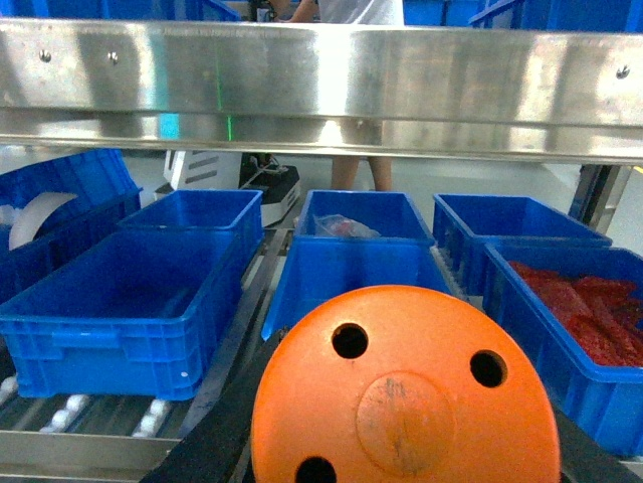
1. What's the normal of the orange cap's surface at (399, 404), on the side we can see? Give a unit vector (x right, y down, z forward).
[-0.05, -0.26, -0.97]
